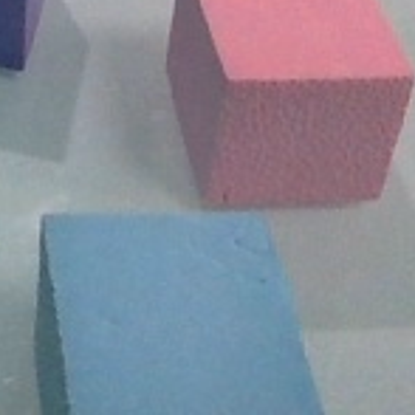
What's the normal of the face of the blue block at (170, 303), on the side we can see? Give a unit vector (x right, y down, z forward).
x=0.16, y=-0.62, z=-0.77
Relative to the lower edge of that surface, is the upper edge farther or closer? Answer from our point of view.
Farther
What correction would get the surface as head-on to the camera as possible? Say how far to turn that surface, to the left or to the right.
Turn it 10 degrees left
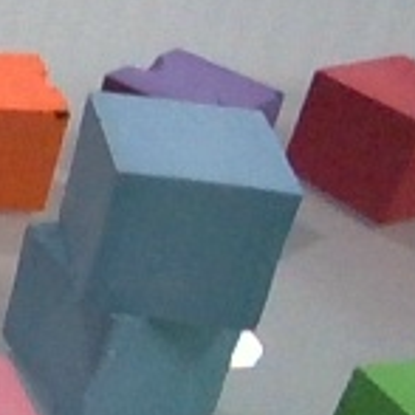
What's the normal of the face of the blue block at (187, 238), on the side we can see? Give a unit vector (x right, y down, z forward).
x=0.20, y=0.55, z=-0.81
